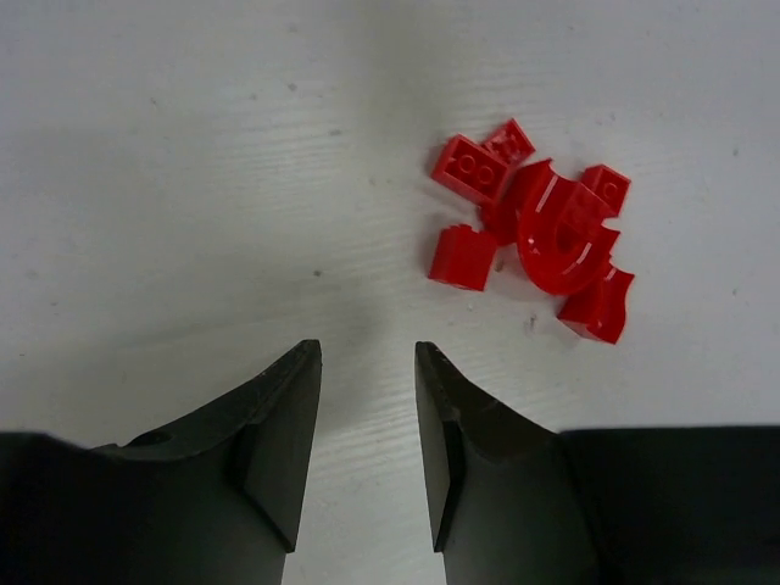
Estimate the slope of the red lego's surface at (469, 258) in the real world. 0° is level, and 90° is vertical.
2°.

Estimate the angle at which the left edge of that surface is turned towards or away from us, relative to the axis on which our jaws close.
Towards by 16°.

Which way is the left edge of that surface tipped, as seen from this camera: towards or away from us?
Towards.

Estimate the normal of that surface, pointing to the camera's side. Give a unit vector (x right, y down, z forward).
x=0.26, y=0.04, z=-0.96

